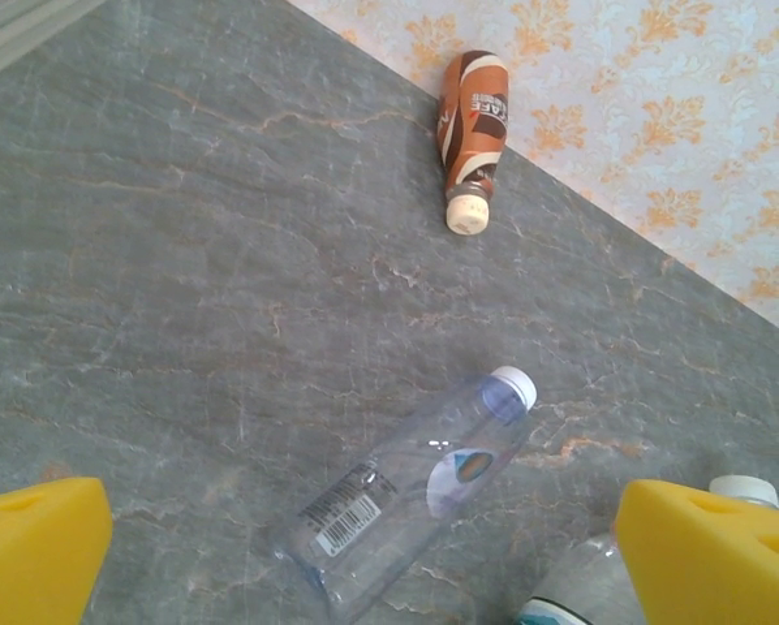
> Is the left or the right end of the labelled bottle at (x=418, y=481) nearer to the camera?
Left
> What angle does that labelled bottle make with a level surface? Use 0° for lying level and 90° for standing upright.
3 deg
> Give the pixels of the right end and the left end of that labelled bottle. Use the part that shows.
(x=525, y=374) and (x=302, y=596)
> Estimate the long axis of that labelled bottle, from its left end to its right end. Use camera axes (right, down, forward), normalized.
(0.64, -0.40, 0.66)
